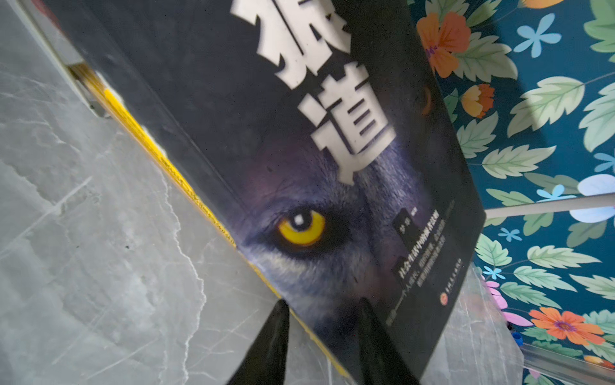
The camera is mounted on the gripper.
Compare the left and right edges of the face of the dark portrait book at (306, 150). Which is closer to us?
Left.
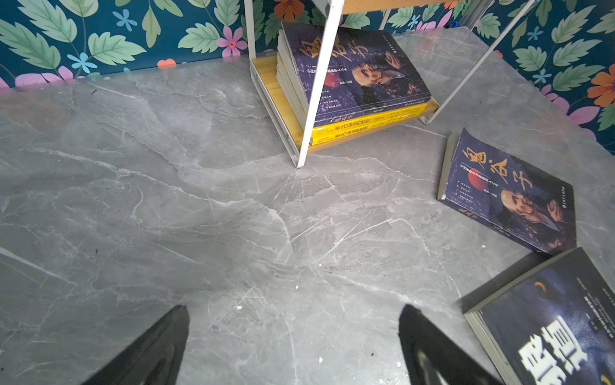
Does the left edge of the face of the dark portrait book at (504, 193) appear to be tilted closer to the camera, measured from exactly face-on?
Yes.
